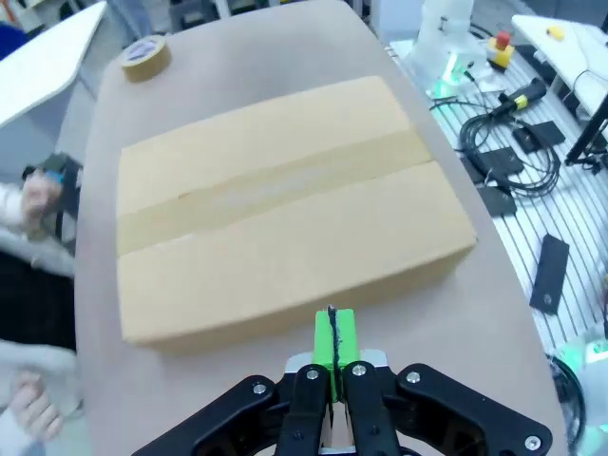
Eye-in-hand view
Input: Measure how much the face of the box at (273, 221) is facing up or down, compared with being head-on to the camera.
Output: up by 27 deg
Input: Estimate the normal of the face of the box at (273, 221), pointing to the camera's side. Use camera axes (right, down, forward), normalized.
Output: (-0.07, -0.44, -0.90)
